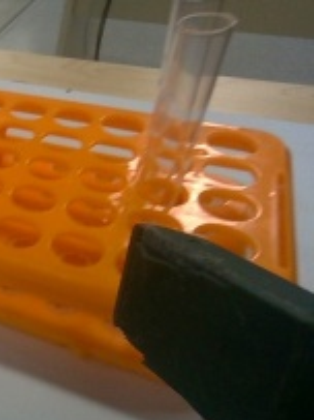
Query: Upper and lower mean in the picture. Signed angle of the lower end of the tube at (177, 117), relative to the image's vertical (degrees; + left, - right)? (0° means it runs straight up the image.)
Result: 17
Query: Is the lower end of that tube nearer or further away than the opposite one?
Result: Further away
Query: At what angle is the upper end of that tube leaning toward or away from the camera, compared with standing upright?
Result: 4 deg toward
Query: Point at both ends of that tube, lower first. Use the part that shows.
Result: (149, 207) and (210, 13)
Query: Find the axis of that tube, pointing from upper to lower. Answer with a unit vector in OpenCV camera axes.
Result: x=-0.19, y=0.72, z=0.66
